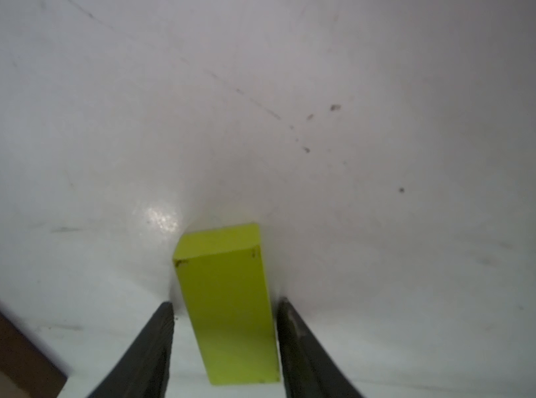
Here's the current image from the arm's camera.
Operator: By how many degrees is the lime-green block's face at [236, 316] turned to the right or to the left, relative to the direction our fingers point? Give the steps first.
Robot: Normal (right, down, forward): [0.13, 0.39, -0.91]
Fingers: [-0.18, -0.48, 0.86]
Result: left by 3 degrees
